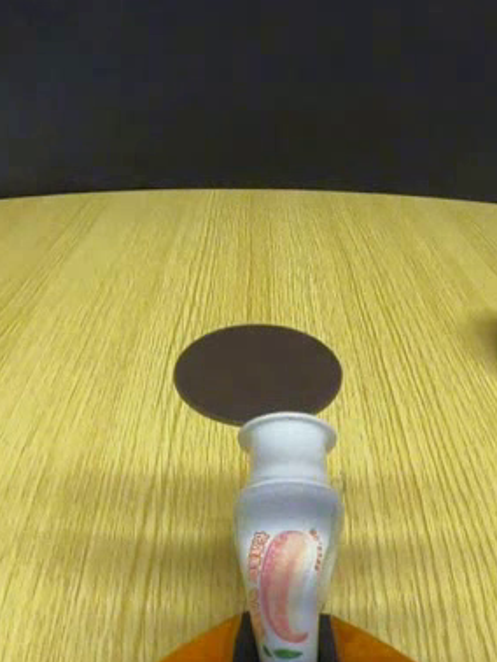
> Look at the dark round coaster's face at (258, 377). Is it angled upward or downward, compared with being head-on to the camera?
Up.
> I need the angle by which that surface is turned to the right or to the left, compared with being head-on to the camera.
2 deg left.
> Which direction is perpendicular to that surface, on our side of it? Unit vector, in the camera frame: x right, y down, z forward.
x=-0.03, y=-0.82, z=-0.57
